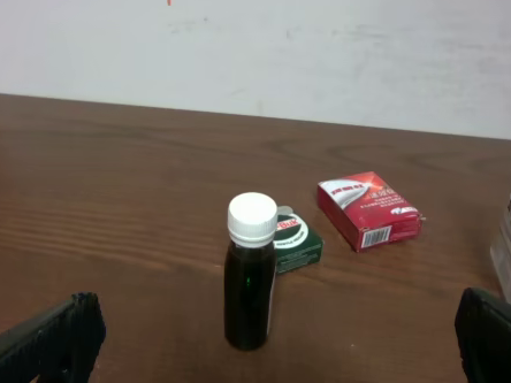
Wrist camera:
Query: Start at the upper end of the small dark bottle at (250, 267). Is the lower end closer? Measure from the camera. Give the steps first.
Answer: Ends: lower (246, 349); upper (254, 192)
Axis, upper to lower (right, down, forward): x=-0.05, y=0.89, z=0.45
Result: nope
